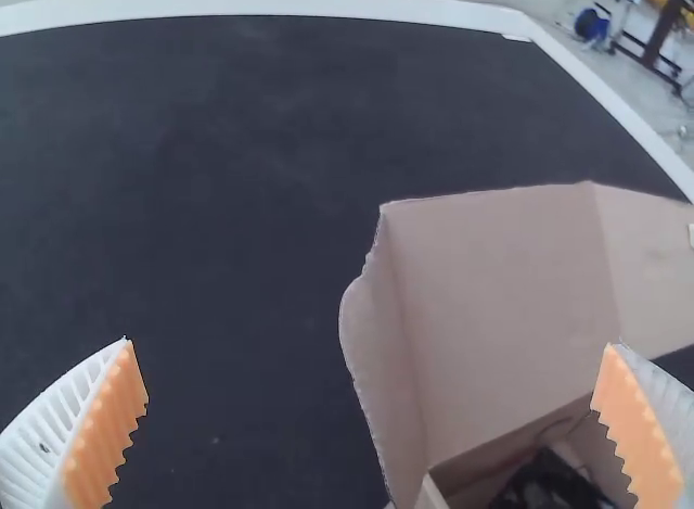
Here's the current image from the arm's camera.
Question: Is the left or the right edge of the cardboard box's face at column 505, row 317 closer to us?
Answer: The left edge

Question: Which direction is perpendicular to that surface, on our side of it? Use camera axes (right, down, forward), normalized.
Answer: x=0.42, y=-0.08, z=-0.91

